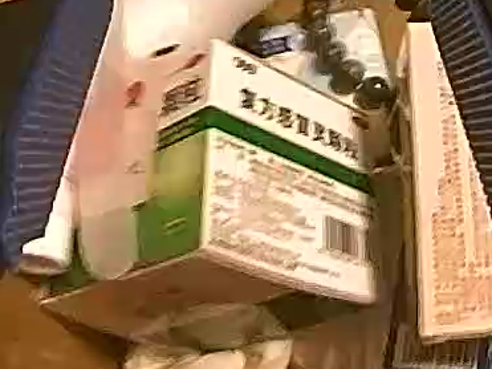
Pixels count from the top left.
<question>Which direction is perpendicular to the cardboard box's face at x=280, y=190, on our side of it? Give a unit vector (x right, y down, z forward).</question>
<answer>(0.64, -0.30, -0.71)</answer>
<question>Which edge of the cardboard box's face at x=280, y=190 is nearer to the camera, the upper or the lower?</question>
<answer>The lower edge.</answer>
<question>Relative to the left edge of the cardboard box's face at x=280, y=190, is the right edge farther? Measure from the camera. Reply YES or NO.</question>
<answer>YES</answer>
